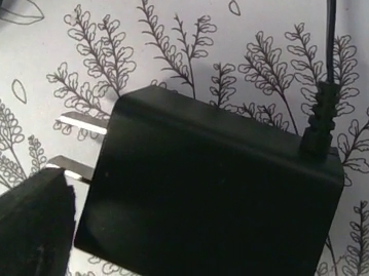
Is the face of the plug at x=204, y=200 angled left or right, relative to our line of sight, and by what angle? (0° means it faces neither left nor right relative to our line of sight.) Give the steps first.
Normal (right, down, forward): (-0.24, 0.25, -0.94)
Result: Left by 12°

